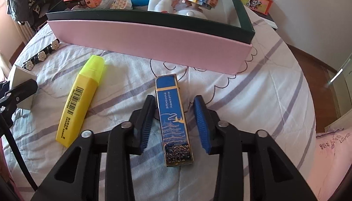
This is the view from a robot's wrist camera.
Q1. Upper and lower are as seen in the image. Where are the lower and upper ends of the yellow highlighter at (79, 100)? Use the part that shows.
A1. (65, 147) and (100, 56)

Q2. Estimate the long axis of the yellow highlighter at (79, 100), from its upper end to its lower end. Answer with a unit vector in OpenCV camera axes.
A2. x=-0.15, y=0.92, z=-0.36

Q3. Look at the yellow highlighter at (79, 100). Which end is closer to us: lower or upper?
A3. lower

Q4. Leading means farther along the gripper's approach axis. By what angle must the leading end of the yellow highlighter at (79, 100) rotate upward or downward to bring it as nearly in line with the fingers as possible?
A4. turn it down by 39°

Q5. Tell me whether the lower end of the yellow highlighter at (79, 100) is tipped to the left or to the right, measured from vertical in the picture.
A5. left

